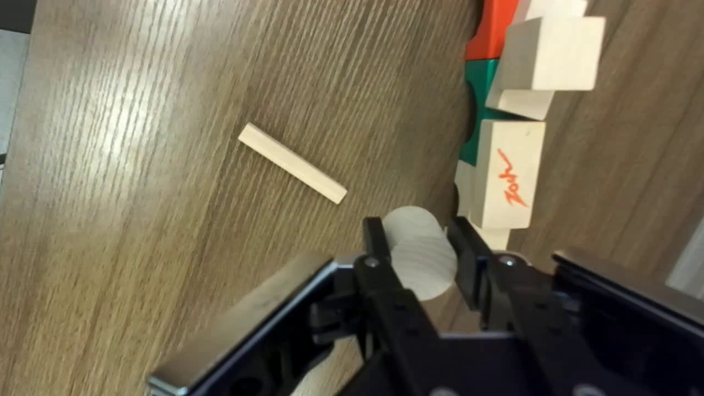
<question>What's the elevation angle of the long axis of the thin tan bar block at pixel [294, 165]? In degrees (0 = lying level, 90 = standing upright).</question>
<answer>3°</answer>
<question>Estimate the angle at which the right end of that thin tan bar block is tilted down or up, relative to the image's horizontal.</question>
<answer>Down by 34°</answer>
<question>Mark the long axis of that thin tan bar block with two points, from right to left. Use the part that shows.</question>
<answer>[343, 198] and [242, 129]</answer>
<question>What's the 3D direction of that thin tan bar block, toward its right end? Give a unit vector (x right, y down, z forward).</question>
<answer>(0.80, 0.55, 0.26)</answer>
